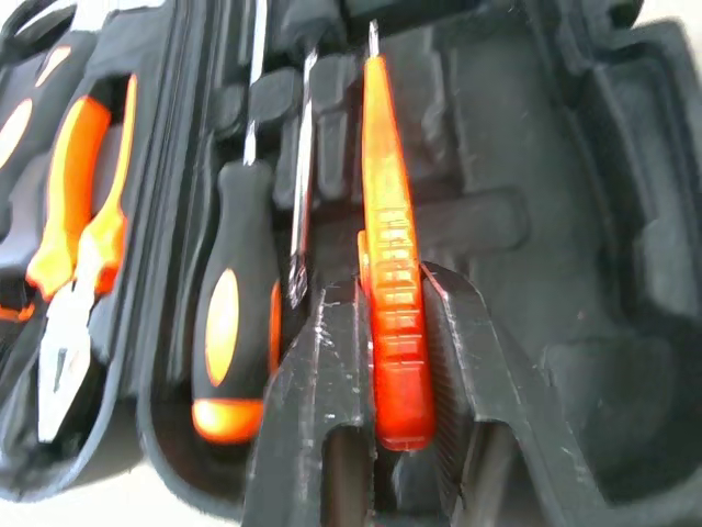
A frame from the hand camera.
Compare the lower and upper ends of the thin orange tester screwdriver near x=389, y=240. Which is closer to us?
Lower.
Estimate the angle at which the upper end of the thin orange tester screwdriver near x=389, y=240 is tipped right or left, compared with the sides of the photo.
Left by 5 deg.
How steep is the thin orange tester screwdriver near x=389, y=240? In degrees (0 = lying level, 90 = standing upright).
11 deg.
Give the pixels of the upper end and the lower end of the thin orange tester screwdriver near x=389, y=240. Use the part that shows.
x=371, y=22 and x=405, y=450
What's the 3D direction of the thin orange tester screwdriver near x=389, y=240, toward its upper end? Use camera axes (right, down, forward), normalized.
(-0.02, -0.83, 0.56)
